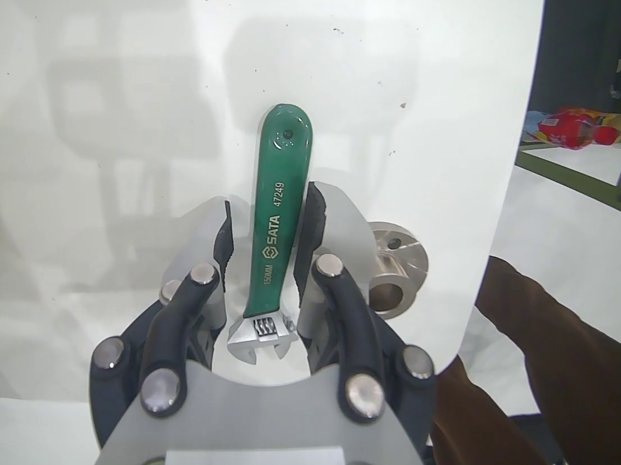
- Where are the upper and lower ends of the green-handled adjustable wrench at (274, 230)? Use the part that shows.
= (289, 104) and (257, 364)
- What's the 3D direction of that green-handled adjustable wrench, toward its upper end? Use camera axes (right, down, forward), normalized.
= x=0.17, y=-0.85, z=-0.49
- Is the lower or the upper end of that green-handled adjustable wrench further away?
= the lower end
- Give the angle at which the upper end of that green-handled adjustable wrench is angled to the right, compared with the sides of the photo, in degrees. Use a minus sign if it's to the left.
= 7
